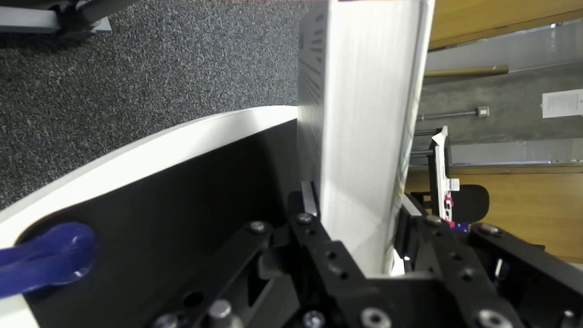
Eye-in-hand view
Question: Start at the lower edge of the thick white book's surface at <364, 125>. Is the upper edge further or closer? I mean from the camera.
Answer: closer

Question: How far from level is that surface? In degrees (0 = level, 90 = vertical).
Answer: 61°

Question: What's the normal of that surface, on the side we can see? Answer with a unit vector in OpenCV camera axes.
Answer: [0.03, 0.34, -0.94]

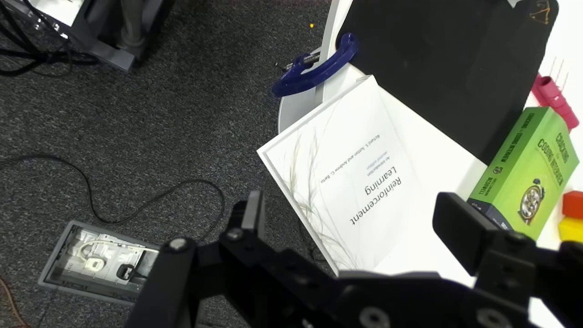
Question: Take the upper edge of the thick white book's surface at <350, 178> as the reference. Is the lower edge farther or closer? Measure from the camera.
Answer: farther

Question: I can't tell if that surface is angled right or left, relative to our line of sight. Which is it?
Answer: right

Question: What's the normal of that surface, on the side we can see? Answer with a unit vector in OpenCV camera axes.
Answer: [0.44, 0.11, -0.89]

